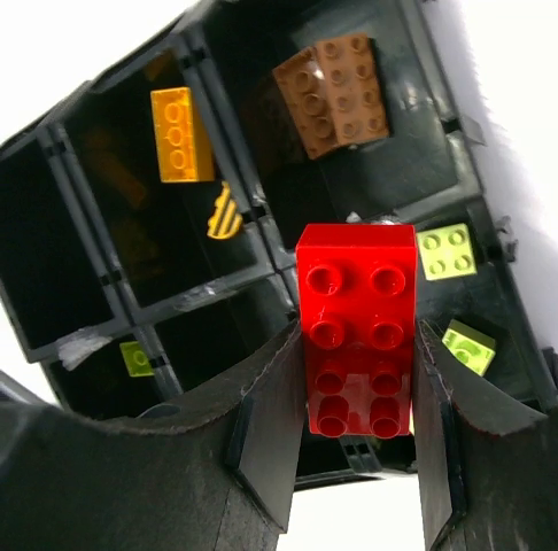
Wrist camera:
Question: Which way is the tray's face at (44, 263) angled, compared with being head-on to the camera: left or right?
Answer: right

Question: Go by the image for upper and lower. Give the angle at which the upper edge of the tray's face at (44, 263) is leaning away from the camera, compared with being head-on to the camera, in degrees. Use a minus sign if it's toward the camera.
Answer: 20

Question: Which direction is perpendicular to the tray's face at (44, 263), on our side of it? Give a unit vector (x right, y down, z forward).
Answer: [0.76, -0.29, -0.58]

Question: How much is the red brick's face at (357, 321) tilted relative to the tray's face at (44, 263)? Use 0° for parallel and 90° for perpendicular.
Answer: 77°

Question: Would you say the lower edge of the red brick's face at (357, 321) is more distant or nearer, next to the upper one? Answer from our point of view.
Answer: more distant

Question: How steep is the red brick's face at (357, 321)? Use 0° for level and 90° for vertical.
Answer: 17°

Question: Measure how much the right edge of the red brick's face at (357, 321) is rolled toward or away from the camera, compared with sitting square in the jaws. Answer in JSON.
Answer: {"direction": "toward", "degrees": 2}

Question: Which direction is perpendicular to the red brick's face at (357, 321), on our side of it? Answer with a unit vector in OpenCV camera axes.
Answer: [-0.24, 0.40, -0.89]

